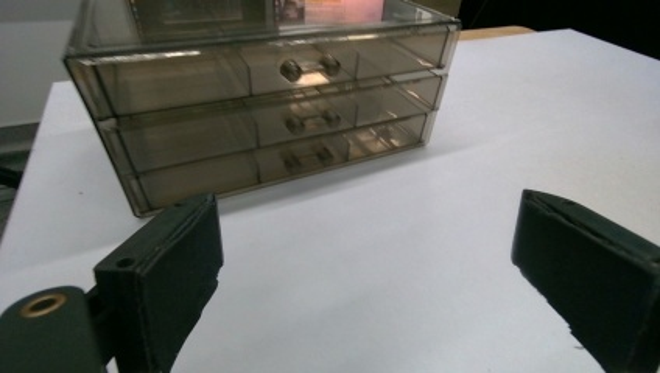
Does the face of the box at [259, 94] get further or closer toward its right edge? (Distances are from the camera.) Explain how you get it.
Normal (right, down, forward): x=0.45, y=0.53, z=-0.72
Result: Further
